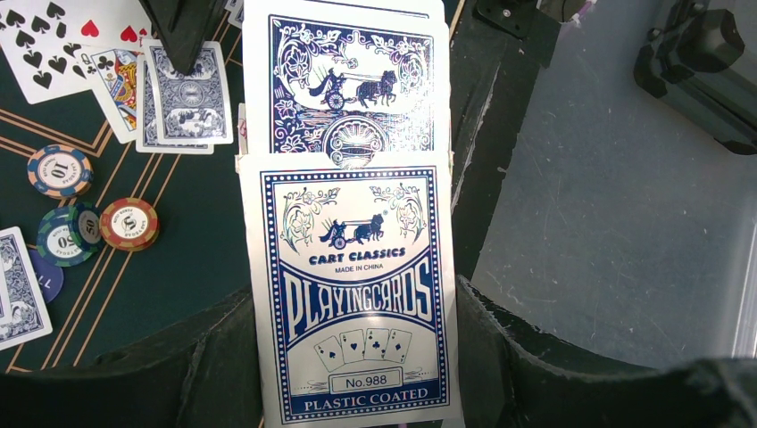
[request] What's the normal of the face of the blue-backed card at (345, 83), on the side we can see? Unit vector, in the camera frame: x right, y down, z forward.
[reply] [0.26, -0.03, -0.97]
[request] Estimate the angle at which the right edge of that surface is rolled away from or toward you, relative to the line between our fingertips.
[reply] Away by 15°.
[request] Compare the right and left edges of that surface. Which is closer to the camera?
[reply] Left.
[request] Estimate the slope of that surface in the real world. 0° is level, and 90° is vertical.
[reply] 4°.
